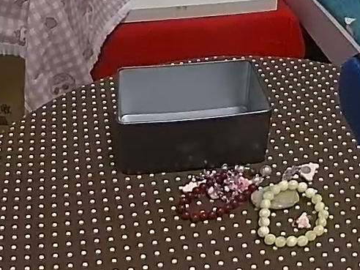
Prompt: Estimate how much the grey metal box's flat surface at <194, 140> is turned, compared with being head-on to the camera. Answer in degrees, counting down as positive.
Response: 42

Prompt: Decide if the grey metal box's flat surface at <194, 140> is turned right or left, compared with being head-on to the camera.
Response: right

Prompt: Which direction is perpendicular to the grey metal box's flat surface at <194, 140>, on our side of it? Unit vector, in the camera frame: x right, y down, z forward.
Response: [0.11, 0.66, -0.74]

